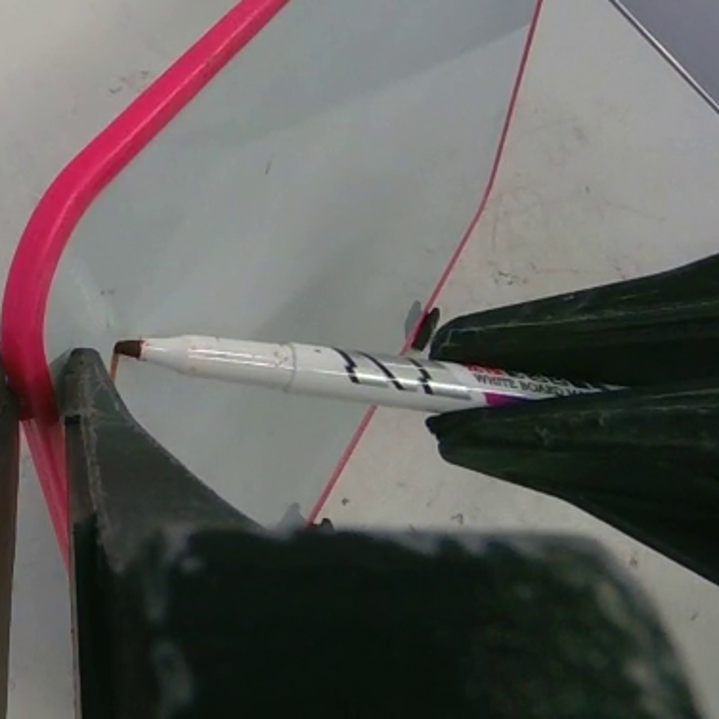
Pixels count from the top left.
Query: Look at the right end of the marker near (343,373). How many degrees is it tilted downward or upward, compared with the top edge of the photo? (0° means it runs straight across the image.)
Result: 6 degrees down
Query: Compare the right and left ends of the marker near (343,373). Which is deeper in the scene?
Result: right
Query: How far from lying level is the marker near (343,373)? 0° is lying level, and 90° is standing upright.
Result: 14 degrees
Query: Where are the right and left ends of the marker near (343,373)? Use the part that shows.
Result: (614,402) and (115,348)
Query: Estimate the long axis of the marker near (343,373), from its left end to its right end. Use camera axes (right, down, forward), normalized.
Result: [0.94, 0.09, 0.34]
